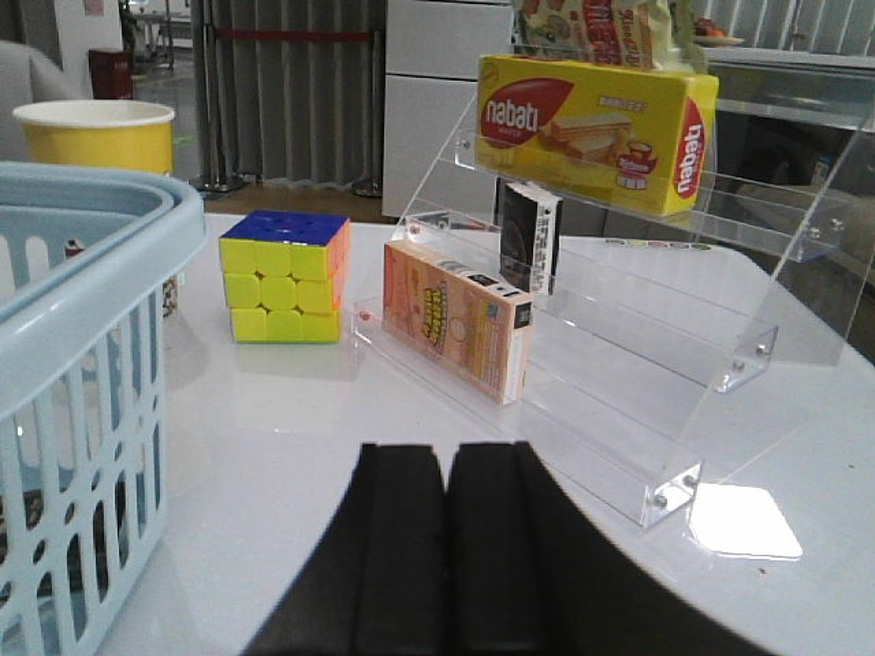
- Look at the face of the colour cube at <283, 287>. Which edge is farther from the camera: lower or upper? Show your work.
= Normal (right, down, forward): [-0.01, 0.45, -0.89]
Result: lower
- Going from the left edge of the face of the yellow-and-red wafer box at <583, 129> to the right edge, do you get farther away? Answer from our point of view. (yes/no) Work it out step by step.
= Normal (right, down, forward): [-0.76, 0.24, -0.60]
Result: no
